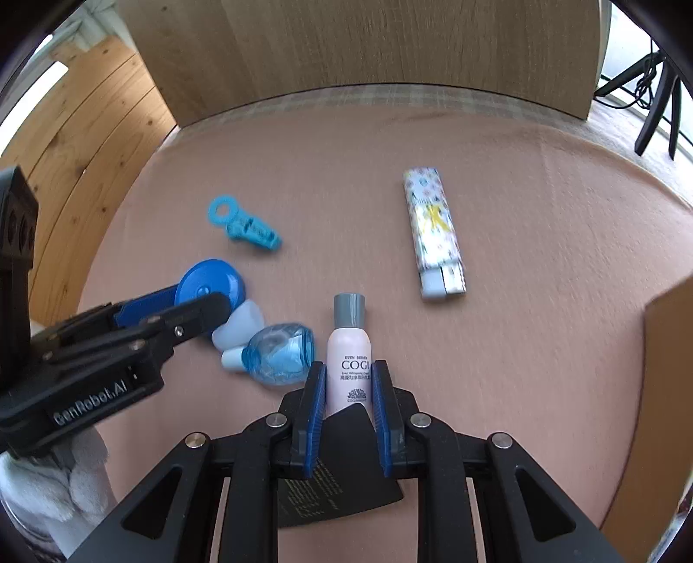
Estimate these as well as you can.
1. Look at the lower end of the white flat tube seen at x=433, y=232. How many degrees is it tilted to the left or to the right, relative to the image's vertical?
right by 11°
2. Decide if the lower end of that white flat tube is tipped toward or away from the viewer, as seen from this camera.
toward
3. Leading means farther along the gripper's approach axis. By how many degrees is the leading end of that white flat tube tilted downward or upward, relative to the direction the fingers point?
up by 57°
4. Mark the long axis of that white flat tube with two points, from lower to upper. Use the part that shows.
x=443, y=298 and x=418, y=167
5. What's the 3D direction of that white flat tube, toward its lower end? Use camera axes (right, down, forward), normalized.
(0.02, 0.93, -0.37)
